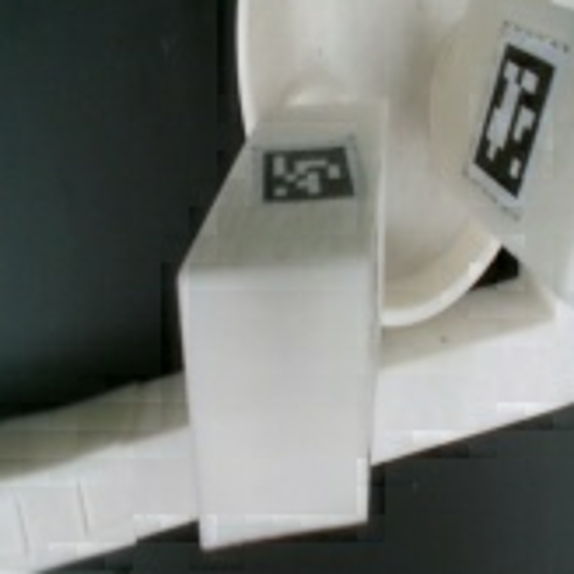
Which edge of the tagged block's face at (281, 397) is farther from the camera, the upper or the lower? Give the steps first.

Normal (right, down, forward): x=0.04, y=0.42, z=-0.91
Result: the lower edge

